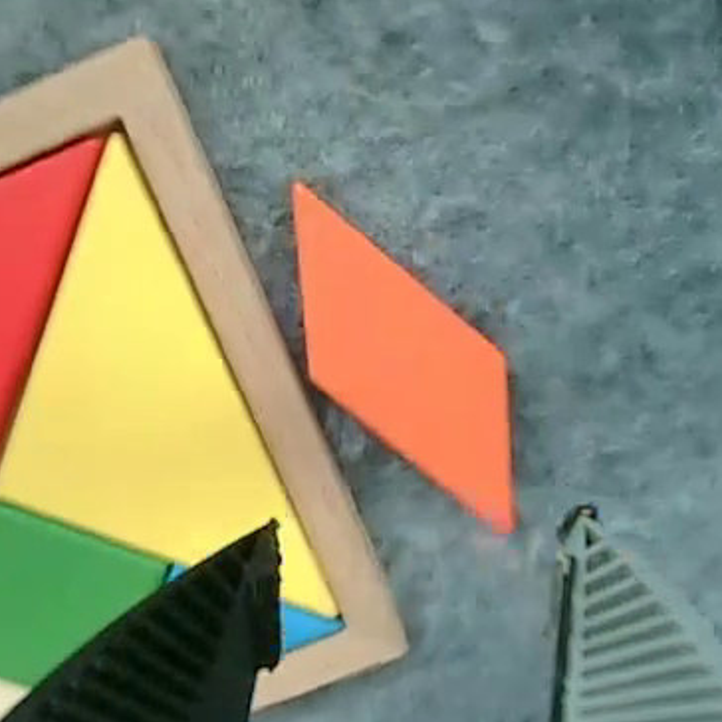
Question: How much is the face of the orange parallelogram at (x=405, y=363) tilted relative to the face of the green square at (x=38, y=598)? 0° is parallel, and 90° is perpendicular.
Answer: 2°

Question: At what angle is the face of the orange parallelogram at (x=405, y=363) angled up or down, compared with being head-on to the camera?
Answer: down by 8°

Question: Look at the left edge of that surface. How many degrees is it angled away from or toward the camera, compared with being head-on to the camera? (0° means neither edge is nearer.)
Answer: toward by 7°

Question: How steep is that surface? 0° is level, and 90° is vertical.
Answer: 3°

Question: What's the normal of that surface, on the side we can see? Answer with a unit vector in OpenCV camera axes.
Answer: [0.07, 0.14, -0.99]

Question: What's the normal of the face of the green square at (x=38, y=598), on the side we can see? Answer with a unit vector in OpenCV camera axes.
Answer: [0.04, 0.17, -0.98]

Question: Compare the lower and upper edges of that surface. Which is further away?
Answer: lower

